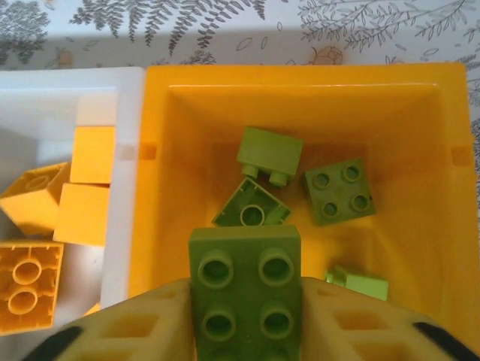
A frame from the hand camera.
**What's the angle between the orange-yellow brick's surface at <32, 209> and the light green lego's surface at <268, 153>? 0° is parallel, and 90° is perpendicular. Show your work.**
Normal (right, down, forward): (0.01, 0.45, -0.89)
Other normal: (-0.08, -0.11, -0.99)
Result: 33°

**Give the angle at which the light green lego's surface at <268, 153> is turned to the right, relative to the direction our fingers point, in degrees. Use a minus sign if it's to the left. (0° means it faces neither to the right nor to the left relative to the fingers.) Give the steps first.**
Normal (right, down, forward): (-0.08, -0.11, -0.99)
Fingers: (0.00, -0.42, 0.91)
Result: -4

